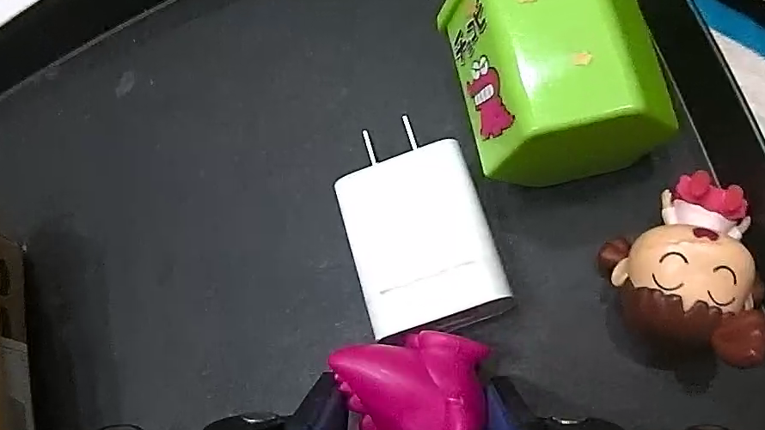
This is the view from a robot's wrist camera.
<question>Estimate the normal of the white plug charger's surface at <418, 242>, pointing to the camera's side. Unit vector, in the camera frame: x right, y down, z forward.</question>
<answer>[-0.29, -0.31, -0.90]</answer>
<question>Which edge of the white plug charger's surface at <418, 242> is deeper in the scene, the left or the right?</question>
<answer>left</answer>
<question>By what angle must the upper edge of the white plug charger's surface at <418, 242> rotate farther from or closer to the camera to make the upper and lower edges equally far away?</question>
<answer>turn it 16 degrees closer to the camera</answer>
